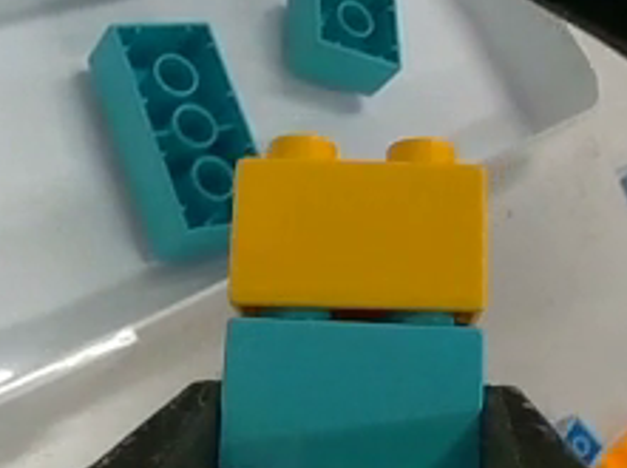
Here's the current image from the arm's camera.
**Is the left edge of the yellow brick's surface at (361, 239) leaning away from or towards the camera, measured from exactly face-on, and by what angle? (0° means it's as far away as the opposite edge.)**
Away by 2°.

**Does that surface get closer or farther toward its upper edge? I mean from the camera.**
Farther.

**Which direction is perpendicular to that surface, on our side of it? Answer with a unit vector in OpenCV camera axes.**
[-0.07, -0.27, -0.96]

